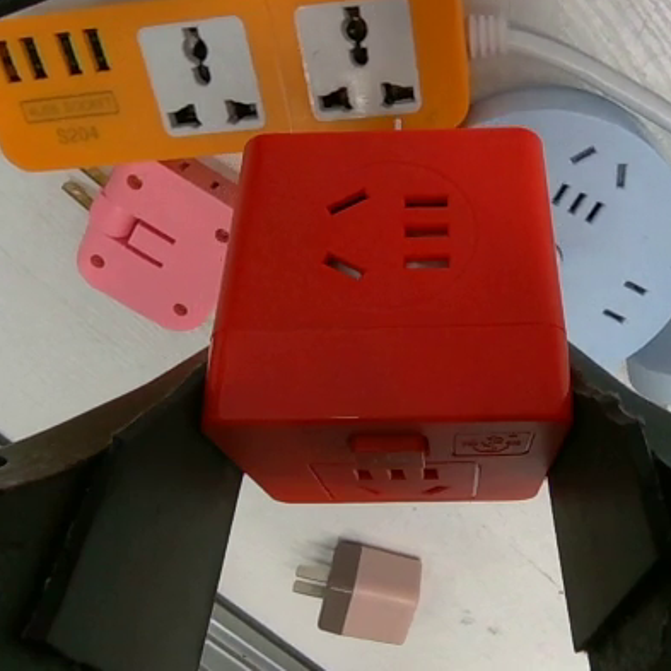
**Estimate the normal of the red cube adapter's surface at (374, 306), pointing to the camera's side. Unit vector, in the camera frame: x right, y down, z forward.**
x=-0.14, y=-0.41, z=-0.90

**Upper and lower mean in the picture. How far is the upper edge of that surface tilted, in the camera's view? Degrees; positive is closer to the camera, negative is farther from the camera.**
-27

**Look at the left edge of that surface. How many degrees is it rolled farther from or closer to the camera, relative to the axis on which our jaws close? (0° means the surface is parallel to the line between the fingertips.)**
farther from the camera by 1°

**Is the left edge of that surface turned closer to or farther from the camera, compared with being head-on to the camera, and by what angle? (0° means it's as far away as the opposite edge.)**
farther from the camera by 6°

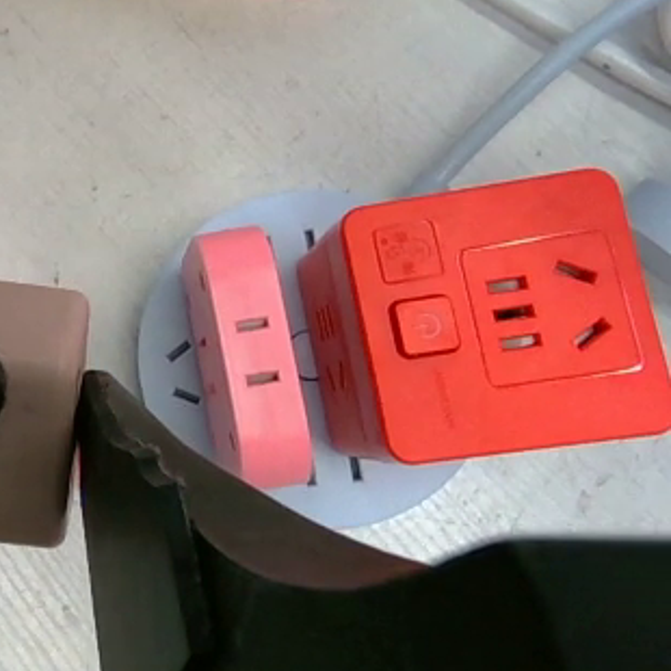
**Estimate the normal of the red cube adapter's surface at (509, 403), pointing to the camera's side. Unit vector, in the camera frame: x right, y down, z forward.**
x=0.19, y=-0.11, z=-0.98

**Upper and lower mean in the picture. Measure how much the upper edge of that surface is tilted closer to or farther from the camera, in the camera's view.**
farther from the camera by 3°

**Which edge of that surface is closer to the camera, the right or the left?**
the left edge

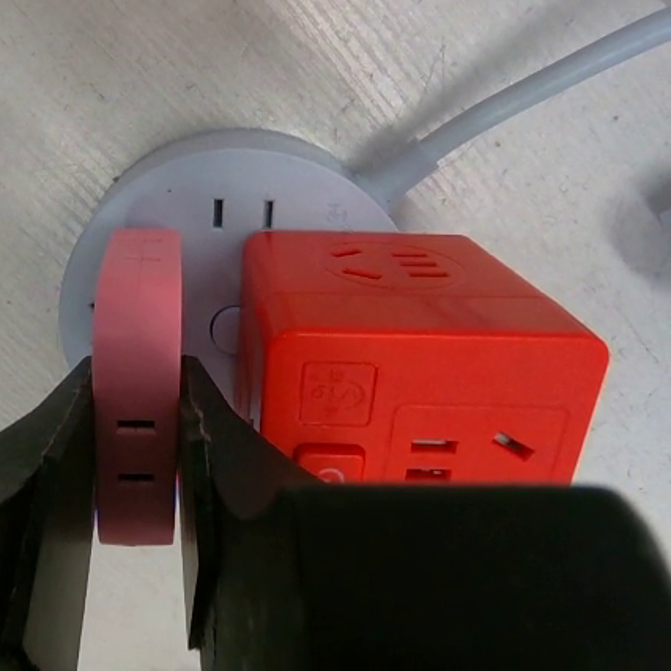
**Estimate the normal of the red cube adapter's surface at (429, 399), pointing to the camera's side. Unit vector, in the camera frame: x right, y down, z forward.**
x=0.17, y=0.43, z=-0.89

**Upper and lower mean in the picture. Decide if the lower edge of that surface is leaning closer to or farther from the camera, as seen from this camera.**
farther from the camera

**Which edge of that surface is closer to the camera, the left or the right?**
the left edge

